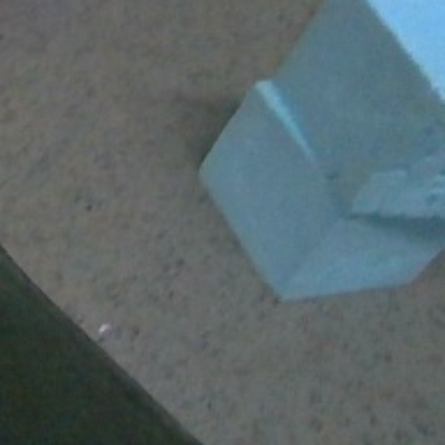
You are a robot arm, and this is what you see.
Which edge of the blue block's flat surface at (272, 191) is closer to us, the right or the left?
Right.
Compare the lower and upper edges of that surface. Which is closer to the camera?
Upper.
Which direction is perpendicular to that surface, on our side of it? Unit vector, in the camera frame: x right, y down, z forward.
(-0.82, 0.16, -0.55)
